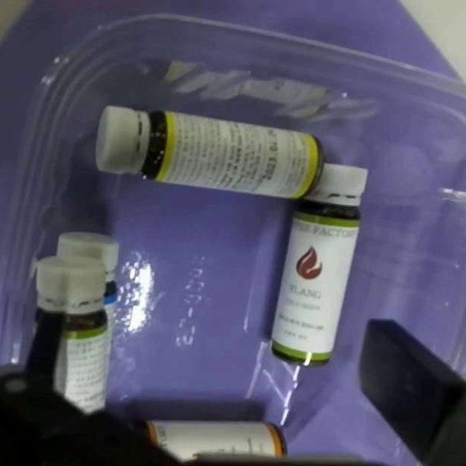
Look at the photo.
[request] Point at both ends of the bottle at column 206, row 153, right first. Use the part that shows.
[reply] column 321, row 170 and column 97, row 136
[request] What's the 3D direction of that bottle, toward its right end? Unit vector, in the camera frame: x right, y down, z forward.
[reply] [0.88, 0.10, 0.47]
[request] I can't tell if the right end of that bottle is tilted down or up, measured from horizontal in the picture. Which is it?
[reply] down
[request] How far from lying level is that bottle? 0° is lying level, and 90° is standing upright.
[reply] 3°
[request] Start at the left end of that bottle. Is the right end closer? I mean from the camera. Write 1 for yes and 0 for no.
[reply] 0
